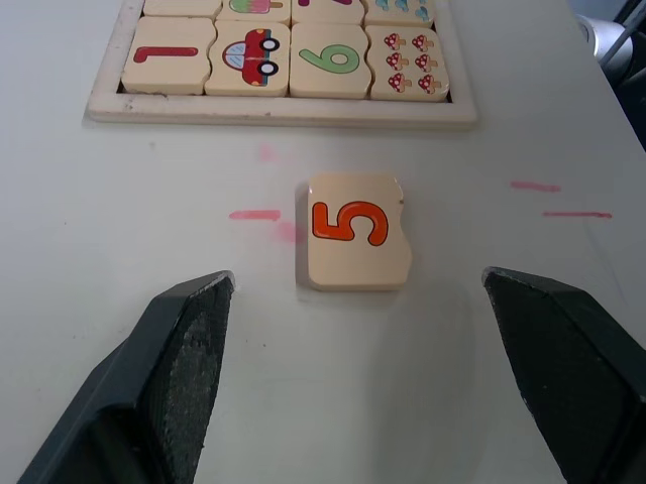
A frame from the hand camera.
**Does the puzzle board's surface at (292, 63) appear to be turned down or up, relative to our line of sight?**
up

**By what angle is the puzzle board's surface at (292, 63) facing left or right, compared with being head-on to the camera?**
right by 3 deg

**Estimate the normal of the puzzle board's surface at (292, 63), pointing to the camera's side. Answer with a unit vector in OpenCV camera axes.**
[0.09, -0.41, -0.91]

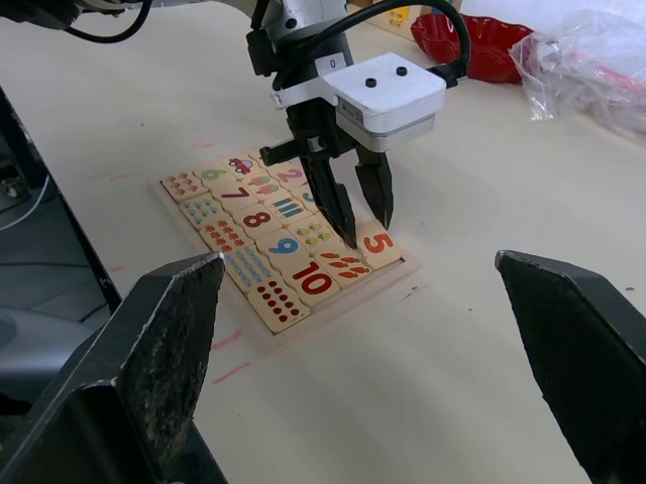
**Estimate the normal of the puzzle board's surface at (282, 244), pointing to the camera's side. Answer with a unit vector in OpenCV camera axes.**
[0.05, -0.72, -0.69]

